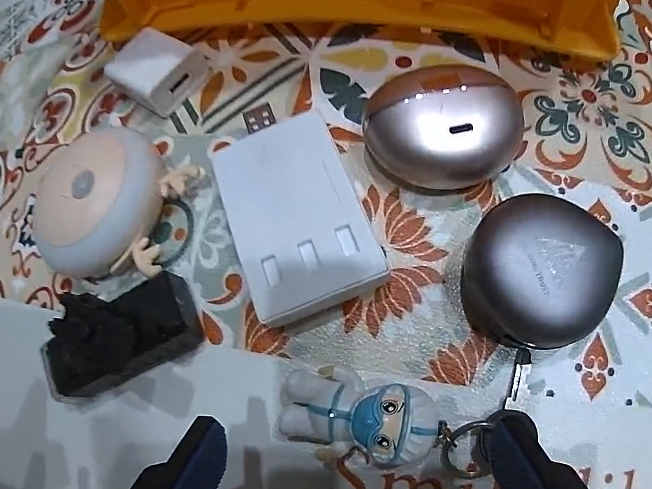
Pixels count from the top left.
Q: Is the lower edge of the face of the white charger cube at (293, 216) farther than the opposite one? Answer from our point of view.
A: Nope
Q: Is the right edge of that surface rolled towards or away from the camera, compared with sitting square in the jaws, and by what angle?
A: Towards the camera by 6°
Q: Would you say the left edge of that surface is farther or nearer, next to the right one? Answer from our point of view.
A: Farther
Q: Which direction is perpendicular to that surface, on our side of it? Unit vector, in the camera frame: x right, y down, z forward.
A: x=-0.17, y=-0.32, z=-0.93
